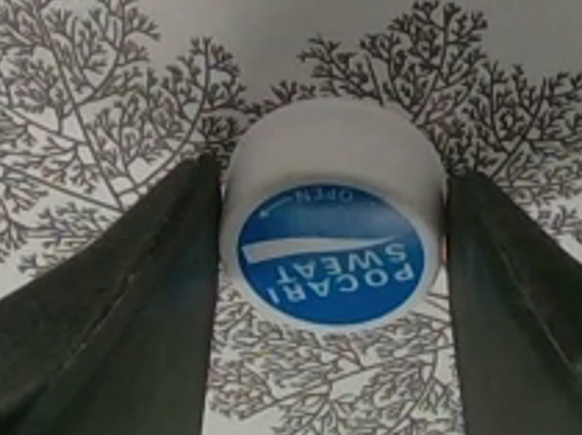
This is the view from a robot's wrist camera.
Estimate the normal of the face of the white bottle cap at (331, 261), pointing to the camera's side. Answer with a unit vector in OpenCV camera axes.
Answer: [-0.06, 0.63, -0.78]
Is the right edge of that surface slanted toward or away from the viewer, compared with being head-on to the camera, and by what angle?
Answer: 2 degrees toward the viewer.
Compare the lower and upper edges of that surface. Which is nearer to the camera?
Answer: The upper edge.
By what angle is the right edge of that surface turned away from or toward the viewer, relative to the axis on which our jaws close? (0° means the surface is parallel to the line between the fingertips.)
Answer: 1 degree toward the viewer.
